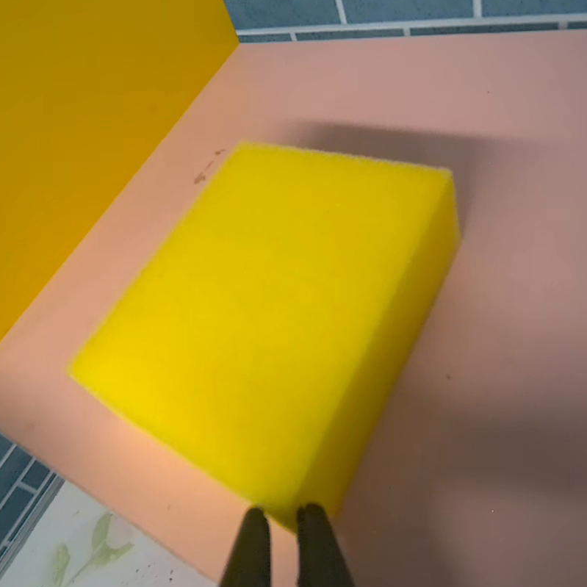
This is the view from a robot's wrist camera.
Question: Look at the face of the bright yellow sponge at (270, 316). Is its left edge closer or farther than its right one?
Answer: Farther.

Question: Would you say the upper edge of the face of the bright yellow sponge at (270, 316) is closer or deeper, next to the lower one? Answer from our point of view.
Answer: Deeper.

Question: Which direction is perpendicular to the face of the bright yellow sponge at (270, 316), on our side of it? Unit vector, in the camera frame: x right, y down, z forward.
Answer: x=-0.28, y=-0.54, z=-0.79

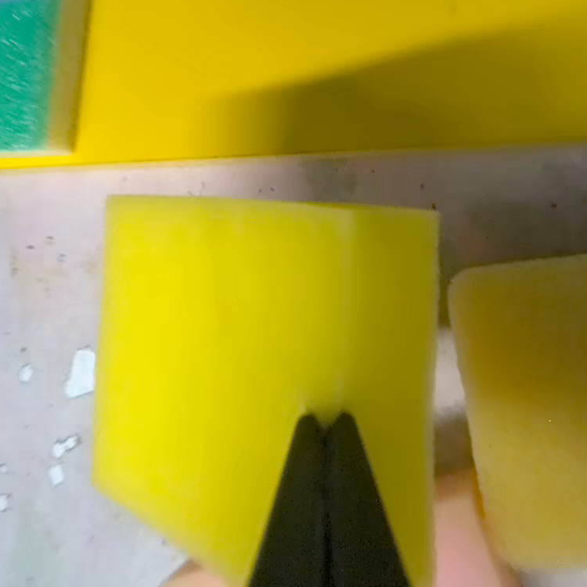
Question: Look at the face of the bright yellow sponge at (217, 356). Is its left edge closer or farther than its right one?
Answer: Farther.

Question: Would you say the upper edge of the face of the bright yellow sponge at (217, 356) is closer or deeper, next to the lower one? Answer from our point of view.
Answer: Closer.

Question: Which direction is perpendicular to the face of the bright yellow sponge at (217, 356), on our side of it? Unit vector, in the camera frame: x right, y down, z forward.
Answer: x=-0.70, y=0.07, z=-0.71

